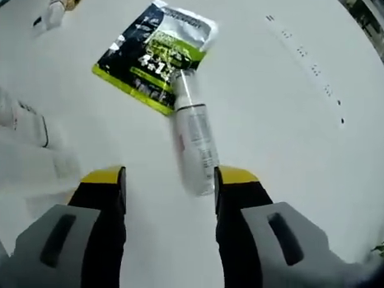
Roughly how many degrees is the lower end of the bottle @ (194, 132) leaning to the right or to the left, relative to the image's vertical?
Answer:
to the right by 10°
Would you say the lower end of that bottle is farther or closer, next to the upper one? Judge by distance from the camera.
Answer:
closer
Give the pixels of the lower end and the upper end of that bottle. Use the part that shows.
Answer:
(205, 195) and (182, 69)
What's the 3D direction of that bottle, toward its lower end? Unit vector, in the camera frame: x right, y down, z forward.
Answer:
(0.18, 0.98, -0.09)
